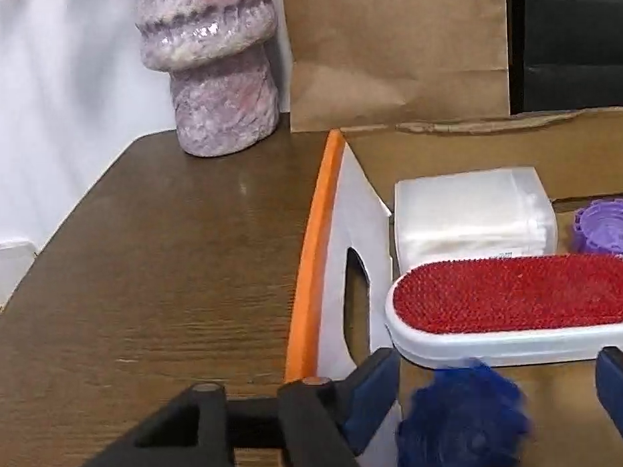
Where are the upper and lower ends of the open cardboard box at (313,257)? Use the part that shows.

(337,131) and (297,383)

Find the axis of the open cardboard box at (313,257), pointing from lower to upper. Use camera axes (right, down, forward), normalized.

(0.12, -0.61, 0.79)

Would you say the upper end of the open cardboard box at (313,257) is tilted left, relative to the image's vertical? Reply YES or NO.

NO

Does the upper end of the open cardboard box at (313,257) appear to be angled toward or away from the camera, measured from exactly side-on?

Away from the camera.

